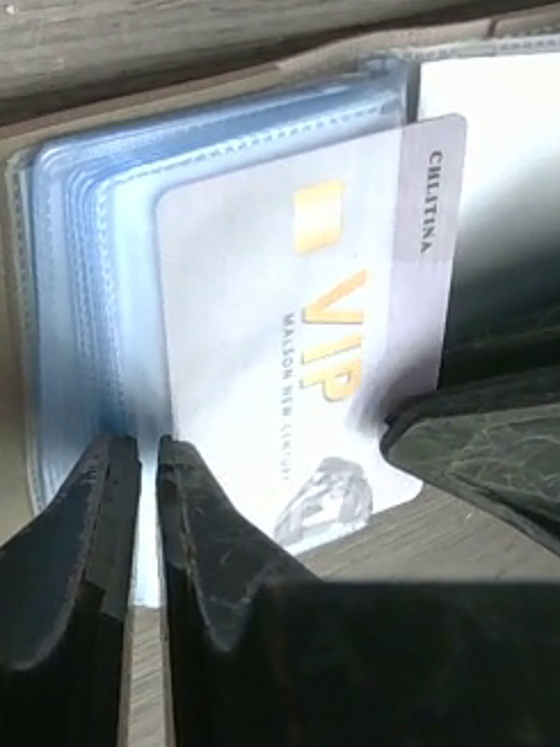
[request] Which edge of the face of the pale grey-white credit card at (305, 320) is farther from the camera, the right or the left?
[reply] right
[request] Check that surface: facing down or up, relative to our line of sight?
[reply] down
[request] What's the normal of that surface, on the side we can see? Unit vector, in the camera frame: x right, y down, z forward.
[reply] (0.54, 0.48, -0.69)
